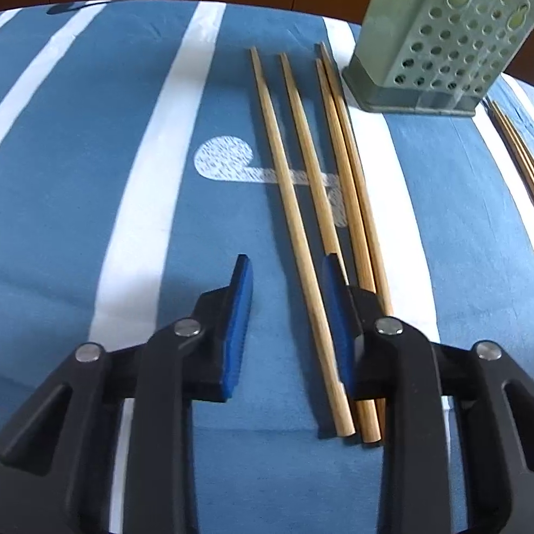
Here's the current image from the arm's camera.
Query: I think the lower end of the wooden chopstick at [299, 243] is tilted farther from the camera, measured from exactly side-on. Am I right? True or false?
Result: False.
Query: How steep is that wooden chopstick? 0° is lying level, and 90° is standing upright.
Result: 0°.
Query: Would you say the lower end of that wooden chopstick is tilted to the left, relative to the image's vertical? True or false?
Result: False.
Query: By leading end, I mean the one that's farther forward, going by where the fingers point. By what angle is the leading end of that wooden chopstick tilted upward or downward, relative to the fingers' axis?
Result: 39° up.
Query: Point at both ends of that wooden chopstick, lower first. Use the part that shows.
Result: [346, 436] and [253, 47]
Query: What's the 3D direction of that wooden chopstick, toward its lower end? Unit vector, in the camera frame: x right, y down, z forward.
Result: x=0.16, y=0.91, z=-0.37
